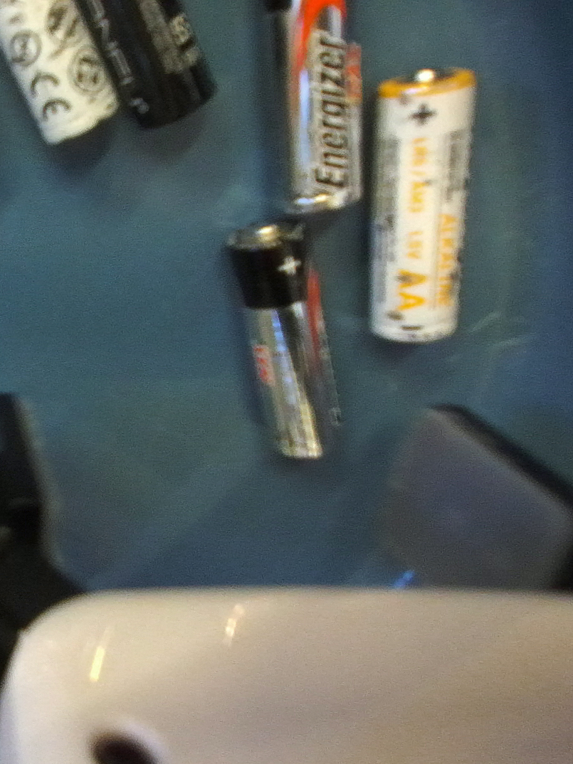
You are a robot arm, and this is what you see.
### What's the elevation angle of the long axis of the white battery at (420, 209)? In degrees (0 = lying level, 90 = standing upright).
1°

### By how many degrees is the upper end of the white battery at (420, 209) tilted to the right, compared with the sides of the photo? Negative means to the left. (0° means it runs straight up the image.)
2

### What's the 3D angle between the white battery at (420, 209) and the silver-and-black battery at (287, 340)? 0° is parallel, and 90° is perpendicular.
8°

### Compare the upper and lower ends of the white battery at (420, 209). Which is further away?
lower

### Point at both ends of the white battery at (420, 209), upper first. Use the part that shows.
(425, 69) and (415, 342)

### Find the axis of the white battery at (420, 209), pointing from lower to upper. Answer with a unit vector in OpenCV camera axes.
x=-0.02, y=-0.89, z=-0.46

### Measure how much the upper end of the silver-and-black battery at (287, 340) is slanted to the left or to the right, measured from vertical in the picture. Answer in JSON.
{"direction": "left", "degrees": 10}

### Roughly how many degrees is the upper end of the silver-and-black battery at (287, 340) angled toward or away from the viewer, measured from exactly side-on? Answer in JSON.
{"direction": "toward", "degrees": 30}

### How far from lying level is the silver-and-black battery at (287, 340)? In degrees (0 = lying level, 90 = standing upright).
2°

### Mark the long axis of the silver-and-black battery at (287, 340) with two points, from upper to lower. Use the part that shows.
(267, 222) and (307, 458)

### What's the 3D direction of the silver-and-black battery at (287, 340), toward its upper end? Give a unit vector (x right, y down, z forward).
x=-0.13, y=-0.83, z=-0.54

